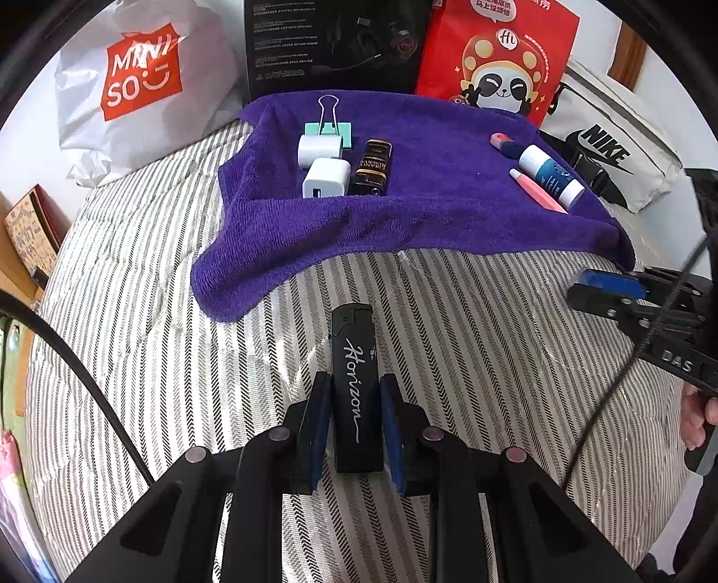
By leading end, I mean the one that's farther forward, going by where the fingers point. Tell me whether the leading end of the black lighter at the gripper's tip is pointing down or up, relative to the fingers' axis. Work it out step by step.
Ends: upper (351, 303); lower (360, 472)
Axis, lower to upper (right, down, forward): x=-0.06, y=-0.89, z=0.46
Fingers: x=-0.03, y=-0.20, z=0.98
Result: Up
